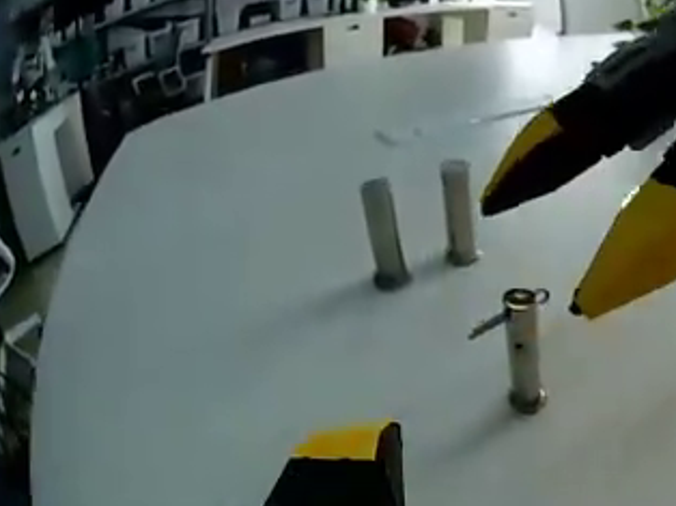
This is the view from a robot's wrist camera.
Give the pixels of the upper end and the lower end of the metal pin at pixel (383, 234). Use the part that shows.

(375, 179) and (394, 289)

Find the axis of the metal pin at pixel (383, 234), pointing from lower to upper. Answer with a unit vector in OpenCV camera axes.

[-0.22, -0.85, -0.48]

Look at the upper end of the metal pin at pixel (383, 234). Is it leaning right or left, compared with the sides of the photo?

left

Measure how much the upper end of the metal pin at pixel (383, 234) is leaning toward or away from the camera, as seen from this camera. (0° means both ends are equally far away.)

toward the camera by 28 degrees

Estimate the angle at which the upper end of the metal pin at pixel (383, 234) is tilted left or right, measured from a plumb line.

0 degrees

